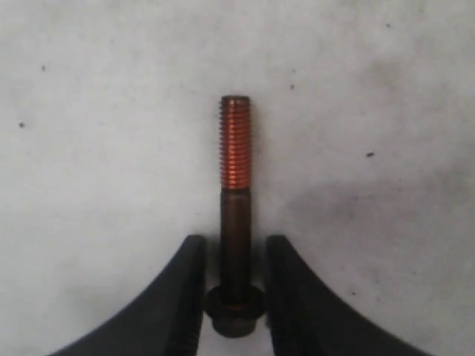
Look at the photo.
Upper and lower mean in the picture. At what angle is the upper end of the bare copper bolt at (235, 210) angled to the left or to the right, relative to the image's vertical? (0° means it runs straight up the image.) 0°
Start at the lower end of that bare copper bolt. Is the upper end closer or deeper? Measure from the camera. closer
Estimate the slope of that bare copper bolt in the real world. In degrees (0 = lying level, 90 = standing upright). 6°
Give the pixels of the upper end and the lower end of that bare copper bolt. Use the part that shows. (236, 96) and (235, 337)
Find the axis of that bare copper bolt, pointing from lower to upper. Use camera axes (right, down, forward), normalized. [0.01, -0.97, -0.24]
